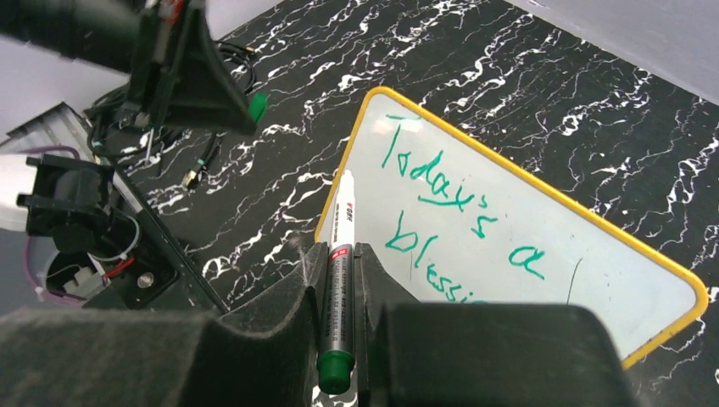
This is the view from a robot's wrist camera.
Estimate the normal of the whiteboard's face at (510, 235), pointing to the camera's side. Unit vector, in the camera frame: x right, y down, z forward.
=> [-0.60, 0.27, -0.75]
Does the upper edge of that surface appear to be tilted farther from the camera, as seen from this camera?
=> No
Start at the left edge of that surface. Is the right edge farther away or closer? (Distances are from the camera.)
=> Closer
